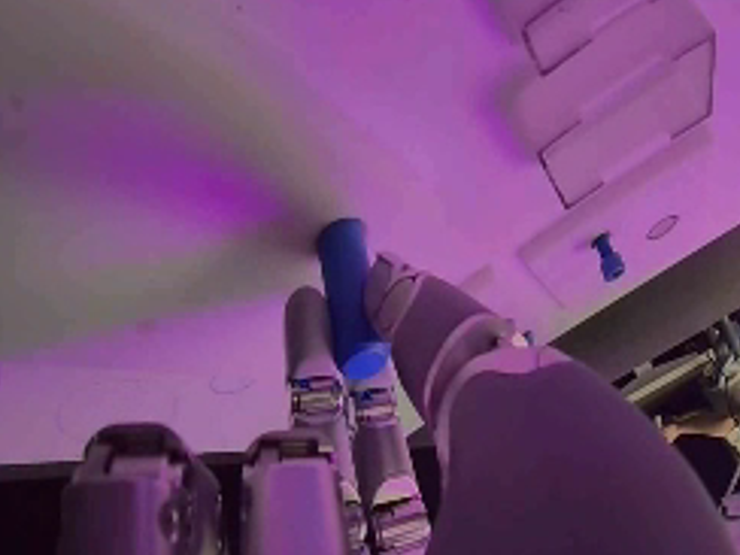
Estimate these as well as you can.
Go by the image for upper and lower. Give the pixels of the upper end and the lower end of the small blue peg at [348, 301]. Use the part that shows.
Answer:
[338, 220] and [358, 382]
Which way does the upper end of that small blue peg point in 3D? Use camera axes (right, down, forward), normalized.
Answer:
(-0.15, -0.87, 0.46)
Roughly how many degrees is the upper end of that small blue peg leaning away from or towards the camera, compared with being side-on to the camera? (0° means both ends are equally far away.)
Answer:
26 degrees away
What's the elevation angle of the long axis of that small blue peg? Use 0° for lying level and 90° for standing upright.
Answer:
81 degrees
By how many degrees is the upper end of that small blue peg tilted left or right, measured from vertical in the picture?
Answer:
7 degrees left
